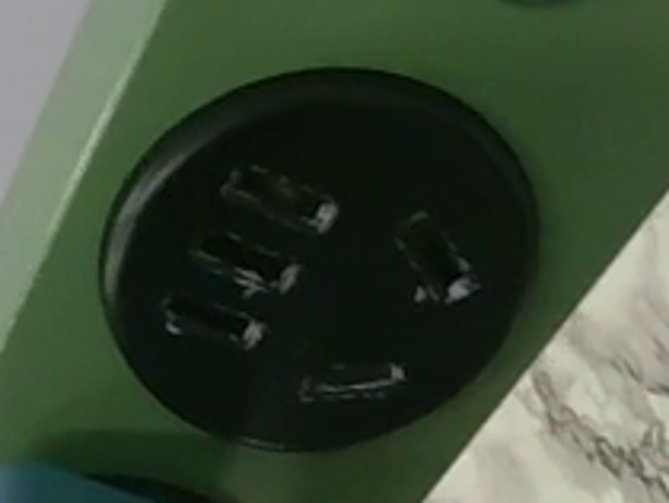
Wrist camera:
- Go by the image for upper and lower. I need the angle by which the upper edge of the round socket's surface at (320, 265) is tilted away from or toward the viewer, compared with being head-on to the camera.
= Toward the viewer by 29 degrees
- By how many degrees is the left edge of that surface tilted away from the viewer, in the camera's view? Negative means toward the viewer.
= -4
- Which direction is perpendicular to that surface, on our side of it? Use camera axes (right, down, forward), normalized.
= (0.07, 0.47, -0.88)
